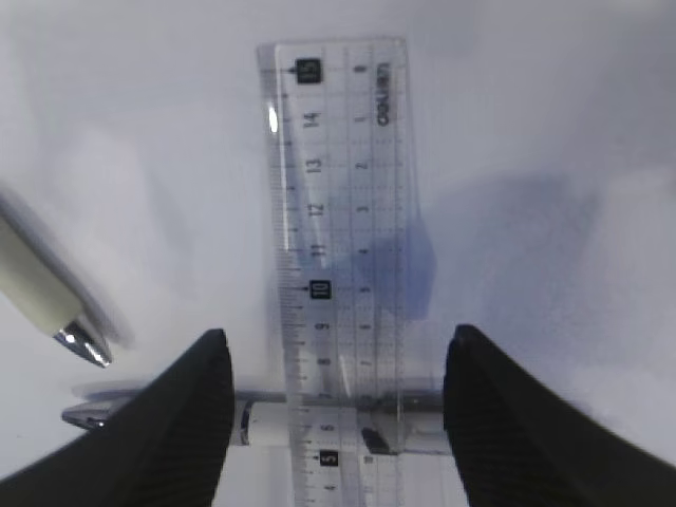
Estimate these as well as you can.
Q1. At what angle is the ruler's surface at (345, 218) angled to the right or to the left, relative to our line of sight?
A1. to the left by 6°

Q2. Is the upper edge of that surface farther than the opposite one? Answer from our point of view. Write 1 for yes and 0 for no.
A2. 0

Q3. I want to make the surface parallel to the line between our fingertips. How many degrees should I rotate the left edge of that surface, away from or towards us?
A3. turn it towards us by 7°

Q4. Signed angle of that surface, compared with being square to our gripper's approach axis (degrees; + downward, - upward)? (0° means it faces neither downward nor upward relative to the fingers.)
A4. 1

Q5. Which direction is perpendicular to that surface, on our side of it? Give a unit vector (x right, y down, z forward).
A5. [-0.10, 0.47, -0.88]

